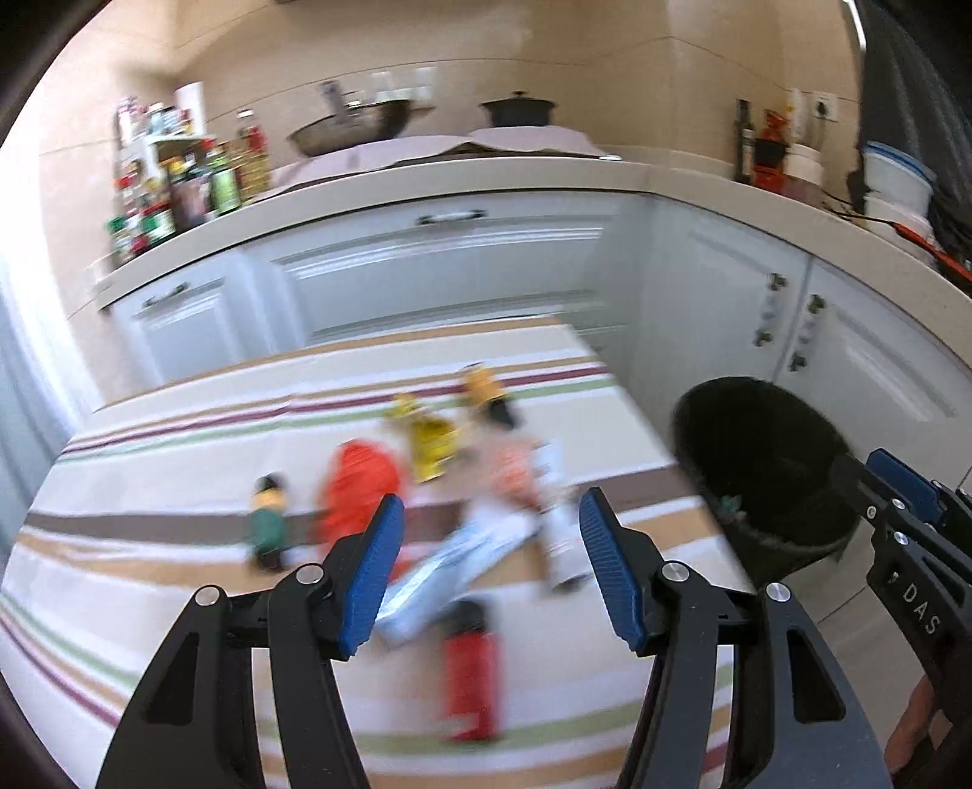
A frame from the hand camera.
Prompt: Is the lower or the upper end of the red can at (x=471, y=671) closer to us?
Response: the lower end

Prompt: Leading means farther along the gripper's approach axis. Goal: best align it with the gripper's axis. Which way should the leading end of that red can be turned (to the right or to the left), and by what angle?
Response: turn it 3° to the right

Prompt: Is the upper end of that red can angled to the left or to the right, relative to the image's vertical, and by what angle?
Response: 2° to the left

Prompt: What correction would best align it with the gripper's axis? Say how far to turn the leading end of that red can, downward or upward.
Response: turn it 21° downward

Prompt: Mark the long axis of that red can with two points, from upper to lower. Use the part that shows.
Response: (x=469, y=599) and (x=474, y=741)

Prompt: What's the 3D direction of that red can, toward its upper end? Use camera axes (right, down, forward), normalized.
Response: [-0.04, -0.57, 0.82]

